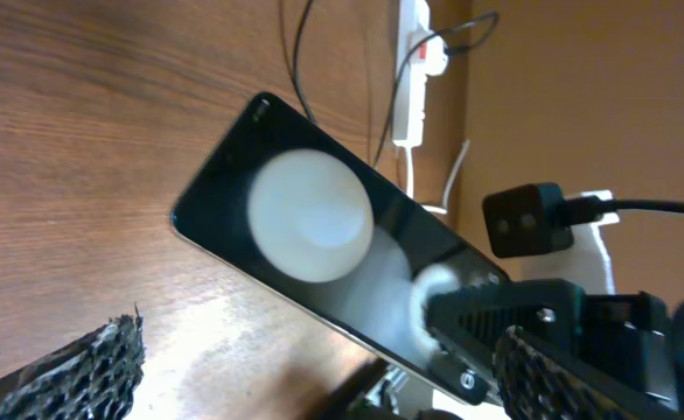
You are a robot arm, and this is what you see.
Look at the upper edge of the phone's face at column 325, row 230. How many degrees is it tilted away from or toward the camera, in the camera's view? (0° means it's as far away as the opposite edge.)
Away by 10 deg
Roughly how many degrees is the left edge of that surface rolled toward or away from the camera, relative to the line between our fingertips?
Toward by 26 deg
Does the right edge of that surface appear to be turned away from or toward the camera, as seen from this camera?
Away
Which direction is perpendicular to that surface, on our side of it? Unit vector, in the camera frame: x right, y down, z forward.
[0.47, -0.21, -0.86]
